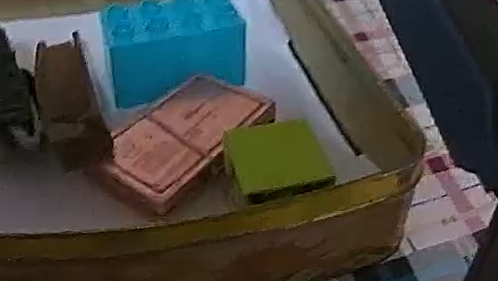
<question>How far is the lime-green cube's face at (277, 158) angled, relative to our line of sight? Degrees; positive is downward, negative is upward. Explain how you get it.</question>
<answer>Normal (right, down, forward): (-0.01, -0.77, -0.64)
Result: -49</answer>
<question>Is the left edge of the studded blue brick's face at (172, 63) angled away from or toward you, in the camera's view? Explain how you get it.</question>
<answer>Normal (right, down, forward): (0.33, 0.63, -0.70)
Result: toward</answer>
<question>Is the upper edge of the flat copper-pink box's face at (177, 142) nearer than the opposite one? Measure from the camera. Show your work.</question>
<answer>Normal (right, down, forward): (0.04, -0.70, -0.72)
Result: no</answer>
